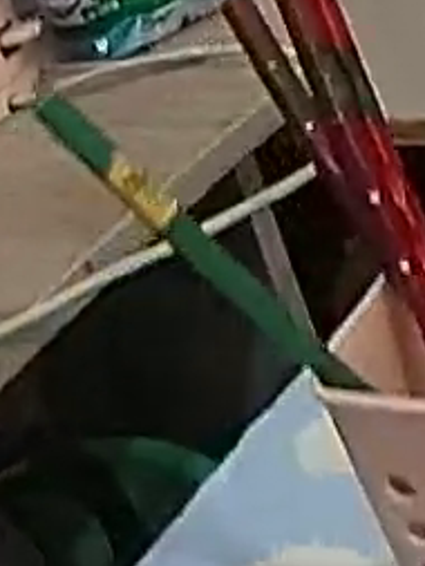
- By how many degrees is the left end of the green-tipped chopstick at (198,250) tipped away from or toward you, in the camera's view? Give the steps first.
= Ends: left (42,98); right (361,398)
Axis, right to left (right, down, forward): x=-0.70, y=-0.61, z=-0.37
Result: 21° toward
